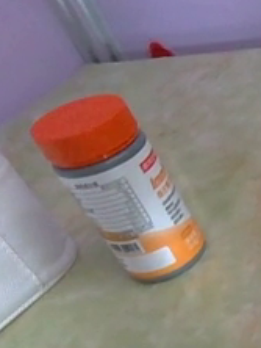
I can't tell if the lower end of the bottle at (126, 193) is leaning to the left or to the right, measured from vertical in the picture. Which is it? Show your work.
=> Ends: lower (178, 274); upper (68, 103)
Result: Right.
